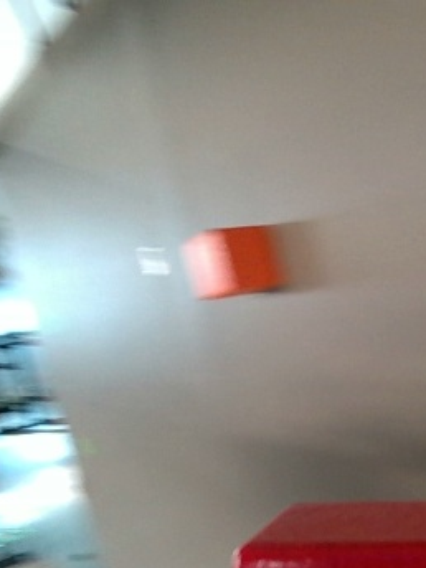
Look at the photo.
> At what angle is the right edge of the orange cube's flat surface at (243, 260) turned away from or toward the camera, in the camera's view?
away by 23 degrees
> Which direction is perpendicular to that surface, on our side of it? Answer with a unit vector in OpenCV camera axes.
(0.35, -0.10, -0.93)
